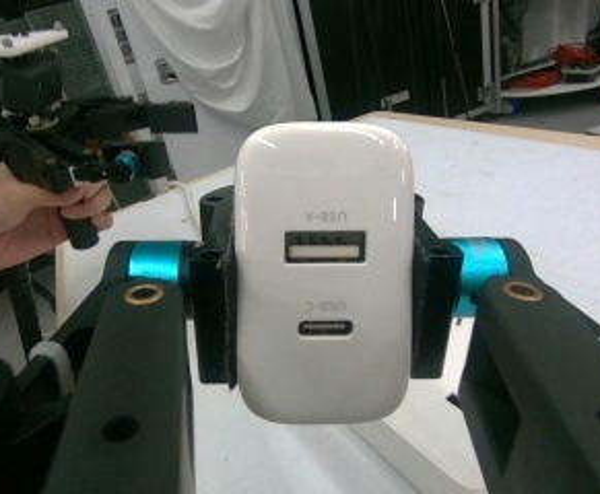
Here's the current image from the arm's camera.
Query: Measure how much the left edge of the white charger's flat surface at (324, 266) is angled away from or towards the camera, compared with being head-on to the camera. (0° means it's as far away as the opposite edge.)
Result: towards by 6 degrees
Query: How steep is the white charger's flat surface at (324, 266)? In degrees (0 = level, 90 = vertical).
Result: 69 degrees
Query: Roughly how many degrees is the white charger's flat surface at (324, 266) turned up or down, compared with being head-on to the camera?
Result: down by 8 degrees
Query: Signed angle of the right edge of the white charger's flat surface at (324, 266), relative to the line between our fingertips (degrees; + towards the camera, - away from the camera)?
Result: 1
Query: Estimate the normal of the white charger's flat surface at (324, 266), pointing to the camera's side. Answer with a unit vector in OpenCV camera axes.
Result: (0.04, 0.10, -0.99)
